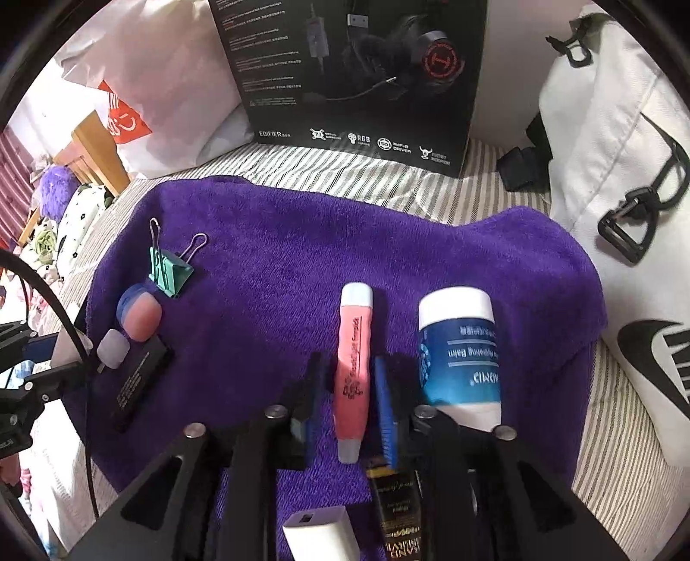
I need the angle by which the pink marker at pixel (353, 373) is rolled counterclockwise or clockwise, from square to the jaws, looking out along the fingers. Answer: 5 degrees CW
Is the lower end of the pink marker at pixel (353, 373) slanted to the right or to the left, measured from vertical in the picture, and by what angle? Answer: 3 degrees left
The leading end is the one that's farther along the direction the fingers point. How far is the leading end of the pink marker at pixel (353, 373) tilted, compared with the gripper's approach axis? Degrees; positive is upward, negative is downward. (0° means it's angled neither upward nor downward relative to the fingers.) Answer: 49
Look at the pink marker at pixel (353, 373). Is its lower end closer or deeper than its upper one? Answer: closer
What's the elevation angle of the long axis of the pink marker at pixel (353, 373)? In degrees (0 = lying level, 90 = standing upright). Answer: 2 degrees
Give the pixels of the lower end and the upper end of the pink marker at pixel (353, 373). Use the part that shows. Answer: (347, 463) and (358, 282)
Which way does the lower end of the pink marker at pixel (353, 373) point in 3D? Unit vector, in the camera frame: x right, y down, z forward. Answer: [-0.07, 0.88, -0.48]
